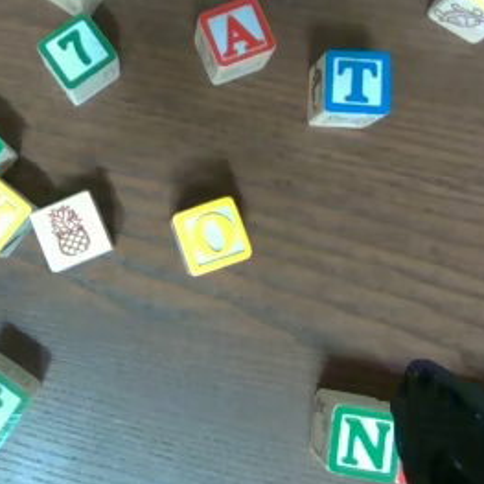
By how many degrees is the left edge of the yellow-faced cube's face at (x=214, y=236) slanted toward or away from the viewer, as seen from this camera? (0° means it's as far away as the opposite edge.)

Toward by 6 degrees.

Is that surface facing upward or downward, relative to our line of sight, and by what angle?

Up by 1 degree.

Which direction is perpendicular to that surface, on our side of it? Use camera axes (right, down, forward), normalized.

[0.15, 0.00, -0.99]

